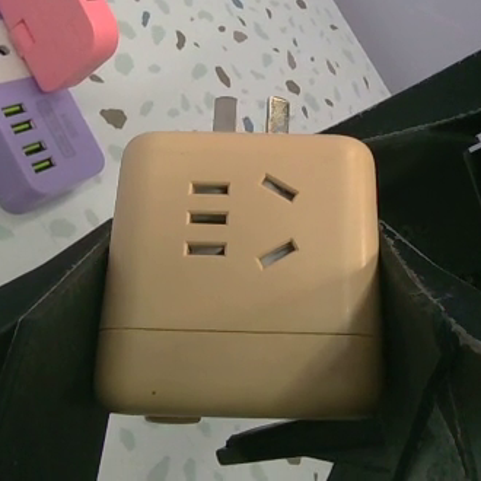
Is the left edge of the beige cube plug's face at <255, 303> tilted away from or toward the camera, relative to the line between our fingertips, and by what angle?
away by 1 degree

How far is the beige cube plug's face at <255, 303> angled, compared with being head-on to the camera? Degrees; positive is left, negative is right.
2

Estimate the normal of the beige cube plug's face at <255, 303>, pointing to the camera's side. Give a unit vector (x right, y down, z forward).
(-0.05, -0.23, -0.97)

